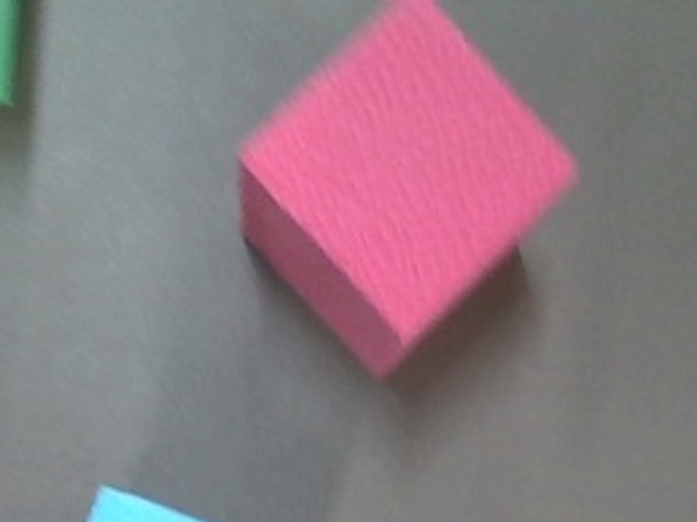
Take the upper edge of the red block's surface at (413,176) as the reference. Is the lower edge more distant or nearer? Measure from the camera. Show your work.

Normal (right, down, forward): [0.05, -0.24, -0.97]
Result: nearer

